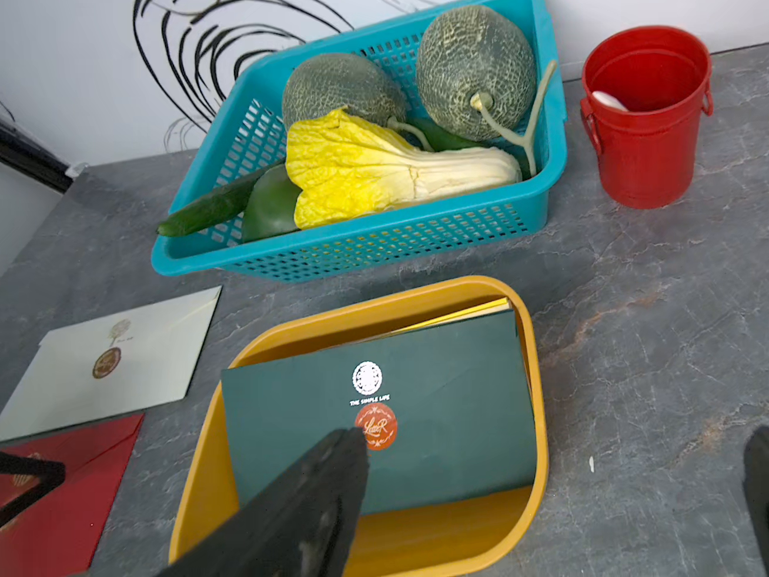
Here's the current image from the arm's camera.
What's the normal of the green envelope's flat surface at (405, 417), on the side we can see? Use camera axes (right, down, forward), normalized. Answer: [-0.48, 0.09, -0.87]
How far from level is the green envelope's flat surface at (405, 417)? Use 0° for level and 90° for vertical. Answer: 30°
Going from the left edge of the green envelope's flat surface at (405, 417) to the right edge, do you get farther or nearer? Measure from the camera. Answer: Nearer
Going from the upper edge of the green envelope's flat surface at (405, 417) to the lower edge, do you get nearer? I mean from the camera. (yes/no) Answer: No
